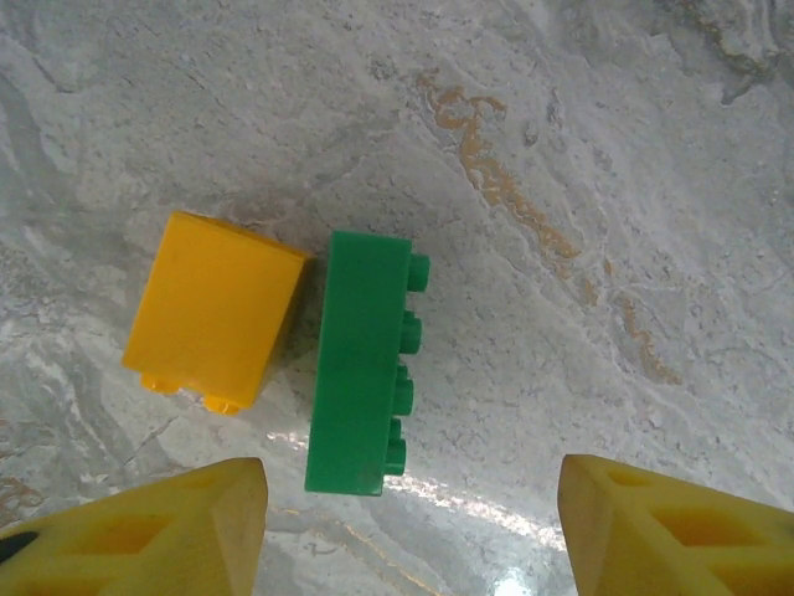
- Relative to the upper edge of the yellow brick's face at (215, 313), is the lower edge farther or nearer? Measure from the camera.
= farther
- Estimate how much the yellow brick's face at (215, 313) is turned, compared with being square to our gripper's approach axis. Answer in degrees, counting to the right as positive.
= 6
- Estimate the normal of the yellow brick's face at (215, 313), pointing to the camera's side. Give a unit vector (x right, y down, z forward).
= x=0.08, y=0.11, z=-0.99
